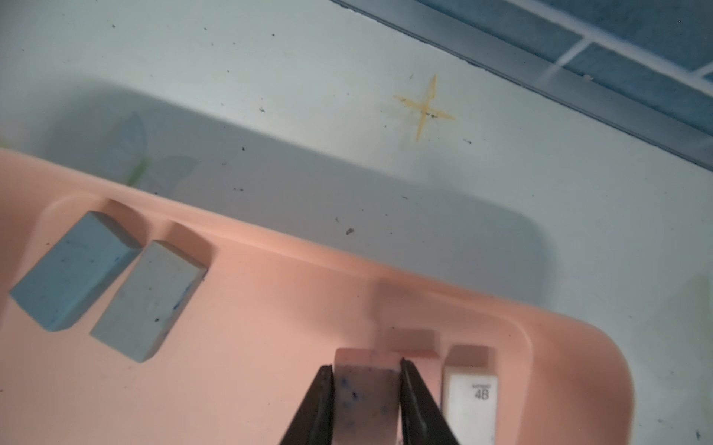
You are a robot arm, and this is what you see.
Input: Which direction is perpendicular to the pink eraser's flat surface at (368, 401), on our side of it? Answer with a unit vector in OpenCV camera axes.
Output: [0.02, -0.12, -0.99]
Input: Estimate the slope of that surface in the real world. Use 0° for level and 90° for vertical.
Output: 4°
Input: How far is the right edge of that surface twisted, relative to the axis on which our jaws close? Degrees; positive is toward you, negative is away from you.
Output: -2
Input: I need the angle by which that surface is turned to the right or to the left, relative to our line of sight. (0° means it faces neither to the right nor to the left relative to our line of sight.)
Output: Right by 4°
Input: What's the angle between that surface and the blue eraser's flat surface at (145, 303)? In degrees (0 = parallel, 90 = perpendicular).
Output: 4°
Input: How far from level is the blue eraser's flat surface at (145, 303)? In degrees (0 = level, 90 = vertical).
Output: 1°
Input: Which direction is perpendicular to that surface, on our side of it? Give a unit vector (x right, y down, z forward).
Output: [0.09, -0.13, -0.99]
